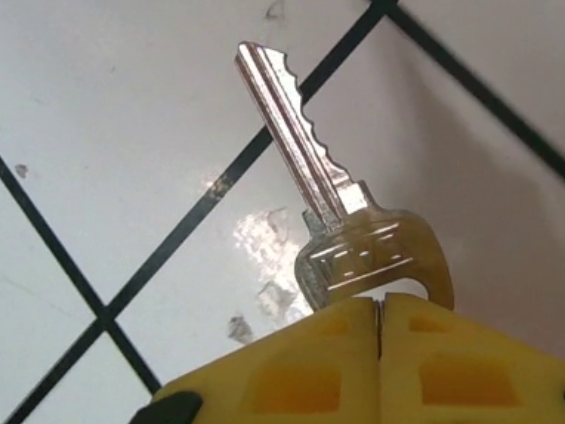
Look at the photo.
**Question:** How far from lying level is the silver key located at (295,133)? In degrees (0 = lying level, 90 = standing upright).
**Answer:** 7 degrees

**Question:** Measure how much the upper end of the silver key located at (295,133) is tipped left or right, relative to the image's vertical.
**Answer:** Left by 27 degrees

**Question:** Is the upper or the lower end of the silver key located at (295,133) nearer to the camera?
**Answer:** Lower

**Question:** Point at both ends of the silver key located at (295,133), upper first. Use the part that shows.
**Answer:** (248,40) and (343,226)

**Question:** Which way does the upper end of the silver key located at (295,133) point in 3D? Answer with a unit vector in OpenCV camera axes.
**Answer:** x=-0.42, y=-0.87, z=0.26

